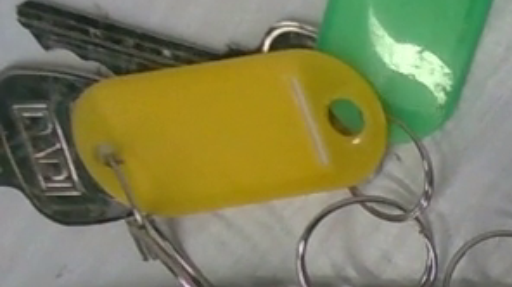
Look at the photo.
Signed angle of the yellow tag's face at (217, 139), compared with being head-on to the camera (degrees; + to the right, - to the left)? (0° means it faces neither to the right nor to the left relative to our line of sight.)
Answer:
-28
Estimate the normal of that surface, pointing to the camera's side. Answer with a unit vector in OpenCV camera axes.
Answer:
x=-0.43, y=0.17, z=-0.89
